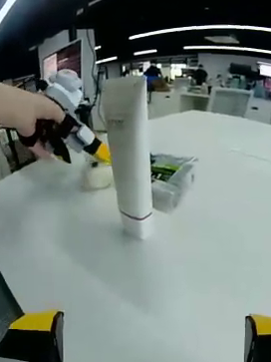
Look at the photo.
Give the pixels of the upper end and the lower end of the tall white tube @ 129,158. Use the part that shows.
121,77 and 139,239
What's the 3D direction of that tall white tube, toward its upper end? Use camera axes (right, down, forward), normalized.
x=-0.10, y=-0.91, z=-0.41
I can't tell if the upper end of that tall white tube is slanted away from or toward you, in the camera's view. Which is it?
Toward.
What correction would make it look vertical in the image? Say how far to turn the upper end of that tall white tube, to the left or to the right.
Turn it right by 6°.
